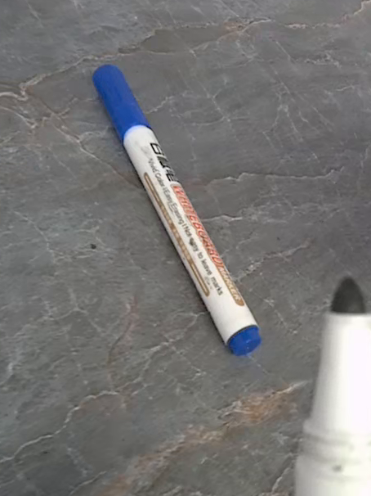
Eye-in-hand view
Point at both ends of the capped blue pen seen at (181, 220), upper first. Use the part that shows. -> (99, 67) and (251, 353)
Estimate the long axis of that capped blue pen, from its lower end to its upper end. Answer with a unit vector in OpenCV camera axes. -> (-0.41, -0.76, 0.49)
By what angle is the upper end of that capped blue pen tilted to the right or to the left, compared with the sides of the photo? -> Left by 28 degrees
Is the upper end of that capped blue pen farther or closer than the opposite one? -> Farther
